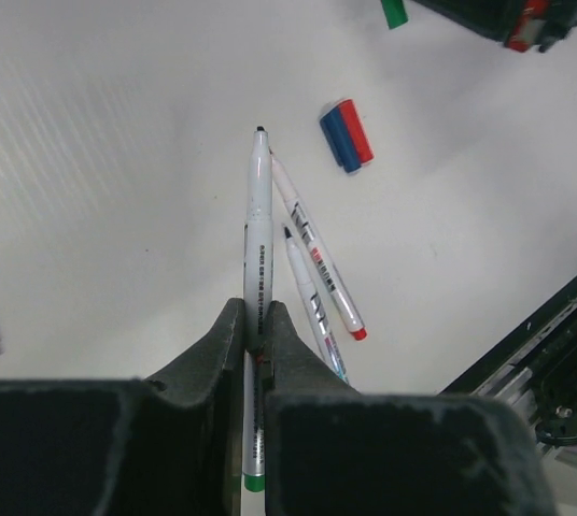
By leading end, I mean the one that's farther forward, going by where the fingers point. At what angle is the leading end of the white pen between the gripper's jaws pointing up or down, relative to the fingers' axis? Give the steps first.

Ends: upper (263, 127); lower (248, 491)
Axis, lower to upper (right, down, forward): (0.04, -1.00, 0.05)
Fingers: (0.00, -0.76, 0.65)
Result: 38 degrees up

